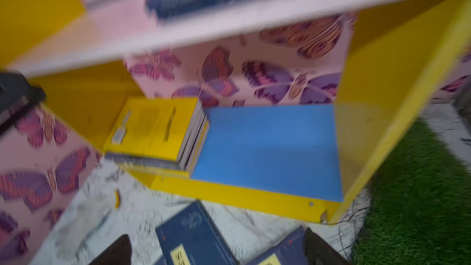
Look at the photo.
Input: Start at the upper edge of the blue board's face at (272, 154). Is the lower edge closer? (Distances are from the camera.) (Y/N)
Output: Y
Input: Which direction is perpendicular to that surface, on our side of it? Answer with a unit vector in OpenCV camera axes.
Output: [-0.21, -0.63, -0.75]
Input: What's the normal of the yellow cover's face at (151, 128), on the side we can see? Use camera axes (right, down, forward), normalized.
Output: [-0.21, -0.53, -0.82]
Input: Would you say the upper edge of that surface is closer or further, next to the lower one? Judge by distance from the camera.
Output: Further.
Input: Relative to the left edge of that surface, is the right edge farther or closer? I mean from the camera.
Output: Closer.
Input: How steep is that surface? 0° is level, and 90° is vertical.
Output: 5°.
